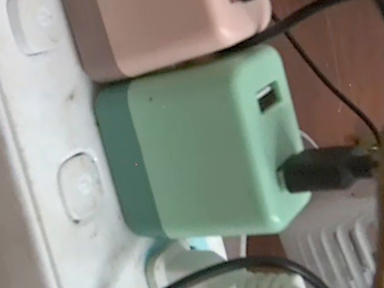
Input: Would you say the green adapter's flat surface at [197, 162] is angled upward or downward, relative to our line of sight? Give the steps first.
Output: Normal (right, down, forward): x=-0.45, y=0.33, z=-0.83
Result: down
